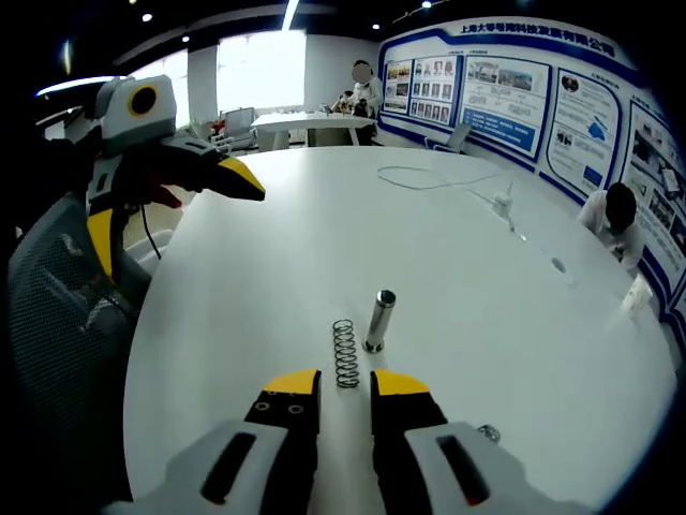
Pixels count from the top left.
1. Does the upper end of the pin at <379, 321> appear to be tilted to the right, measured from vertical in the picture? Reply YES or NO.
YES
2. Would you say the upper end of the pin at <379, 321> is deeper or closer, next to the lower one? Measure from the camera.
closer
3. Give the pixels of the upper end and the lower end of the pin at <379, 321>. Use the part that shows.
<388, 289> and <370, 352>
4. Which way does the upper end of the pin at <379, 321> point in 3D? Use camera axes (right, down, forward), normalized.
(0.04, -0.77, -0.64)
